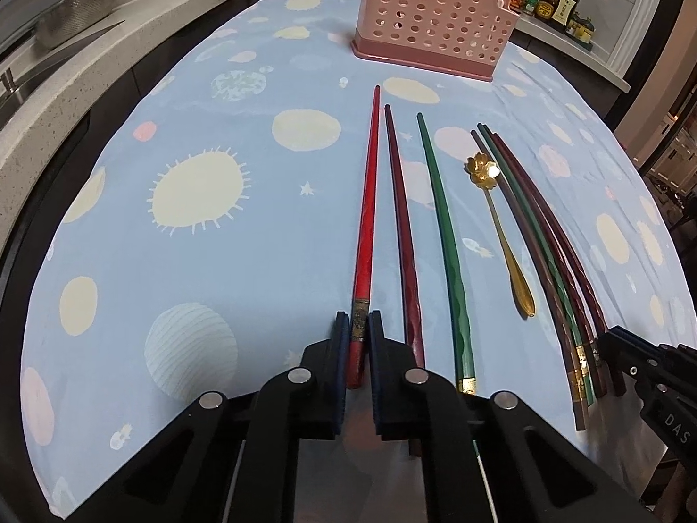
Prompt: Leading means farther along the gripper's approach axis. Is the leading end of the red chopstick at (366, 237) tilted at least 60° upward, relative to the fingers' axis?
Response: No.

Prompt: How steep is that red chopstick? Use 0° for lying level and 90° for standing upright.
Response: 1°.

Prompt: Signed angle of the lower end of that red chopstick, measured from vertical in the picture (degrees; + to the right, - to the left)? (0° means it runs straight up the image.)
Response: -5

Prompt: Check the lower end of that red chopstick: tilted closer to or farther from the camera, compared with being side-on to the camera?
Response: Closer.

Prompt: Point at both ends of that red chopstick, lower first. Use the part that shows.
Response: (353, 389) and (377, 85)

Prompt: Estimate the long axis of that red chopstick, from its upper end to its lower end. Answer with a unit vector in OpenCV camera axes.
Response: [-0.10, 0.88, -0.47]

